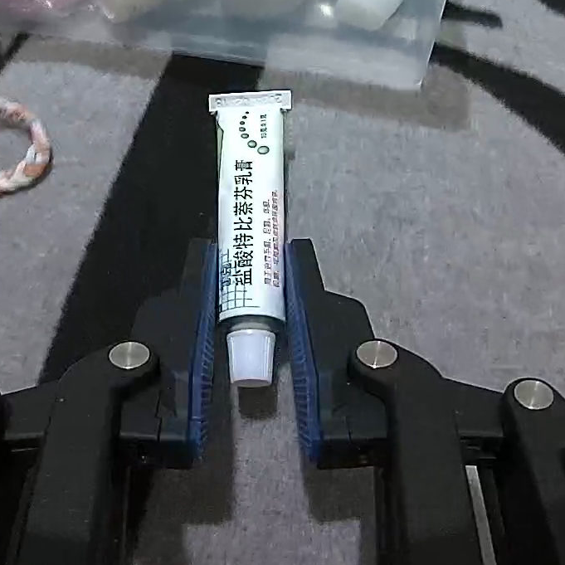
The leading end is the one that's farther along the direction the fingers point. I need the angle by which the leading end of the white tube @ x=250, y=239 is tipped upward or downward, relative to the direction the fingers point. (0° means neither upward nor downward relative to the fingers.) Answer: 39 degrees up.
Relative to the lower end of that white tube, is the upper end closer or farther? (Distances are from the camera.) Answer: Farther.
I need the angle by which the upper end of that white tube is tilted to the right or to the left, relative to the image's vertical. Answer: 0 degrees.
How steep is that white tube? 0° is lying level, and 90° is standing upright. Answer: 6 degrees.
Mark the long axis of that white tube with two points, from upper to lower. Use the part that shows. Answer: x=251, y=90 and x=249, y=387
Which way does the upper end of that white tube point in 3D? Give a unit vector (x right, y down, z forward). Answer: (-0.02, -0.94, 0.33)
